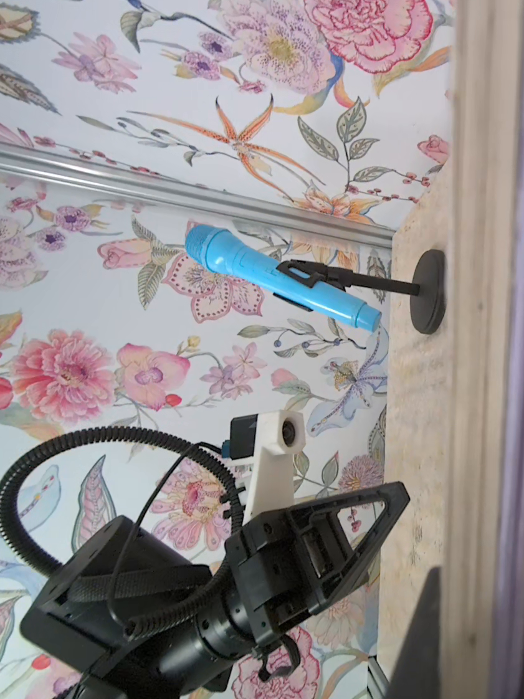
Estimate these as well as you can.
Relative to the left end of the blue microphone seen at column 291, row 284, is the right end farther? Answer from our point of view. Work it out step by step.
Ends: right column 378, row 324; left column 186, row 236
Axis, left to right (right, down, forward): (0.83, 0.39, -0.41)
Result: Nope.
